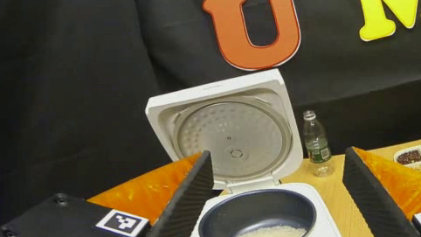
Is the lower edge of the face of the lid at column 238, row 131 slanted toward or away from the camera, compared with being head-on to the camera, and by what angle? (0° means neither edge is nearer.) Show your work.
Normal (right, down, forward): [-0.10, 0.60, -0.79]
Result: 40 degrees away
